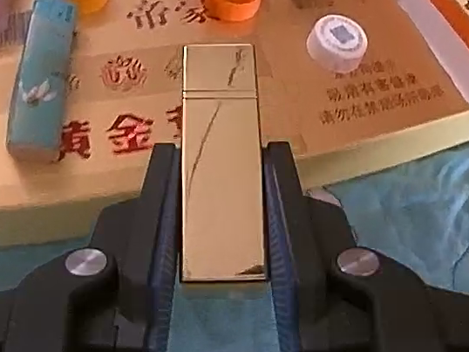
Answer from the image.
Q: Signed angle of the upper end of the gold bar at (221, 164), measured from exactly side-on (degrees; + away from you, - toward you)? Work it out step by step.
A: Ends: upper (220, 45); lower (222, 283)
Axis, lower to upper (right, down, forward): [-0.02, -0.91, 0.42]
Result: 28
